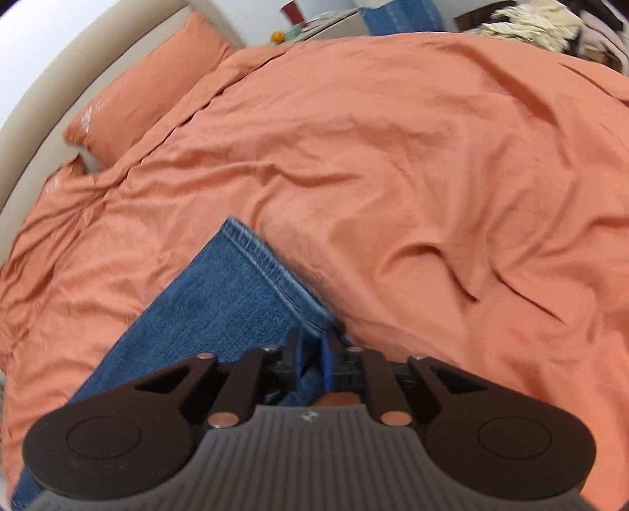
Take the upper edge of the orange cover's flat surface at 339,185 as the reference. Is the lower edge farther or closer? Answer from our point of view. Closer.
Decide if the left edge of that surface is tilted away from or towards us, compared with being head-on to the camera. Away from us.
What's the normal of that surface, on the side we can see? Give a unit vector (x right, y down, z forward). (-0.45, -0.51, -0.73)
